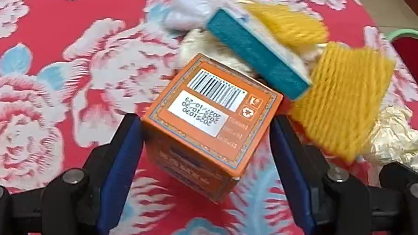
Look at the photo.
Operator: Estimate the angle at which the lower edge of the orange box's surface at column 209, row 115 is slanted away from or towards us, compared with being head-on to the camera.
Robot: Towards by 27°.
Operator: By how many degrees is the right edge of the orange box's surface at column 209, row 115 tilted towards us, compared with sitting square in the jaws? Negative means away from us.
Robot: -5
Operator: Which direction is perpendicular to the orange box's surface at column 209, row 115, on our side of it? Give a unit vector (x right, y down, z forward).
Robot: (0.09, -0.45, -0.89)
